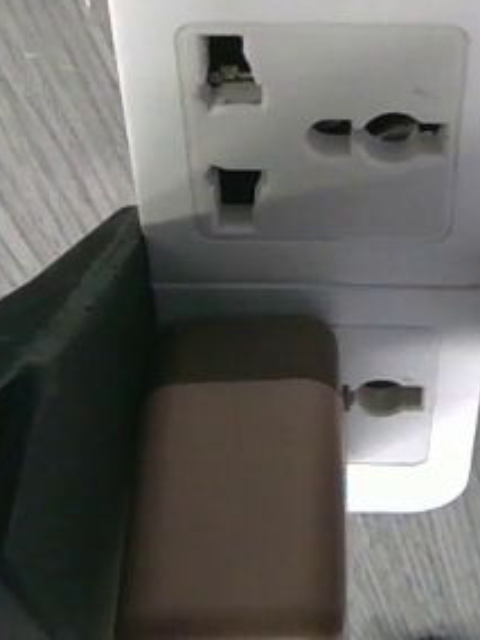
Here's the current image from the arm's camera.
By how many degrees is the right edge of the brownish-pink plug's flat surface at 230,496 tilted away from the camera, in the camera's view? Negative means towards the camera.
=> -3
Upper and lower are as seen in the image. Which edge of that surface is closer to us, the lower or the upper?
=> The lower edge
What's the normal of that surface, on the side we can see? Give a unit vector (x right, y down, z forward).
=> [-0.04, -0.55, -0.84]
